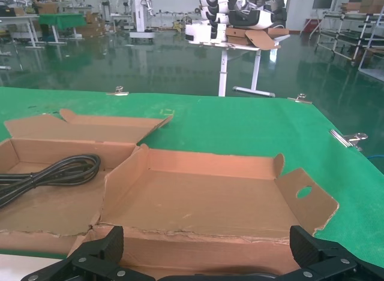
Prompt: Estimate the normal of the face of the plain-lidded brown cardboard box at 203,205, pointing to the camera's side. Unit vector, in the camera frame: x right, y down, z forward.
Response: (0.05, -0.96, -0.29)

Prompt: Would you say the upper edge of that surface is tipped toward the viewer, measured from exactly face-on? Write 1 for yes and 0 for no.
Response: 0

